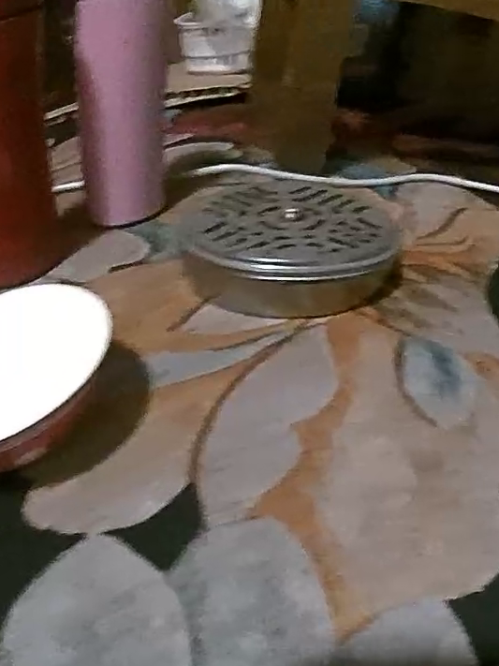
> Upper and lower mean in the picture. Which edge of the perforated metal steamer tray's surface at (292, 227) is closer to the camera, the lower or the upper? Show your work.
Normal (right, down, forward): [0.01, -0.81, -0.59]
Result: Lower
